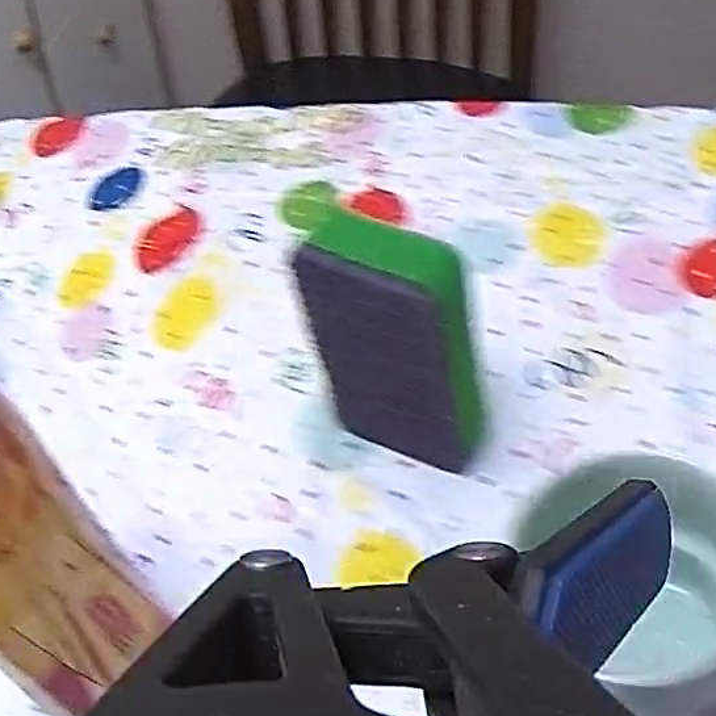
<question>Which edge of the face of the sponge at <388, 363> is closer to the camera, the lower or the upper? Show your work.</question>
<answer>Normal (right, down, forward): x=-0.51, y=0.69, z=-0.51
Result: Upper</answer>
